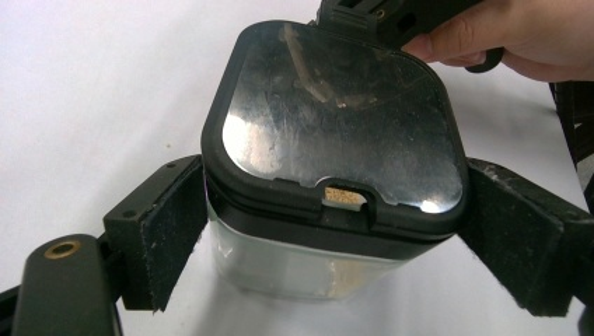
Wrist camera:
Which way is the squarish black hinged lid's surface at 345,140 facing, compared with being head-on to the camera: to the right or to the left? to the right
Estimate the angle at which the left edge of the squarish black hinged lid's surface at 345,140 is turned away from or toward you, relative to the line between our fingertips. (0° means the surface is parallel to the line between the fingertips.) 10 deg toward me
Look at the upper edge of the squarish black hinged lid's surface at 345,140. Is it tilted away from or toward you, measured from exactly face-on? away from me
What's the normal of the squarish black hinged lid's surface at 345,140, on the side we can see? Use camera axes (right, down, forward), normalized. (0.18, -0.50, -0.85)
